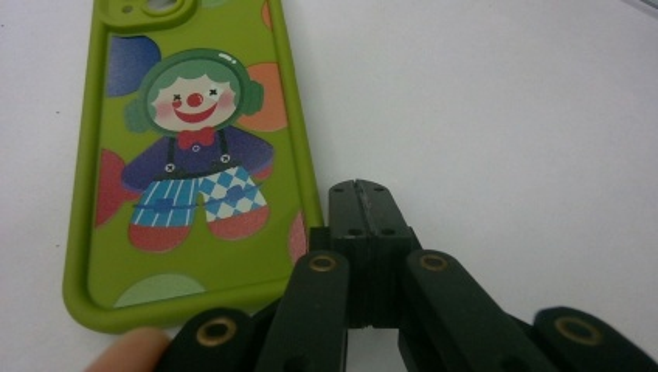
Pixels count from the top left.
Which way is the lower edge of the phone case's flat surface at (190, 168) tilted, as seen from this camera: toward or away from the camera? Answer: toward the camera
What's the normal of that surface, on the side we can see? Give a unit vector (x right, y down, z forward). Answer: (-0.02, -0.36, -0.93)
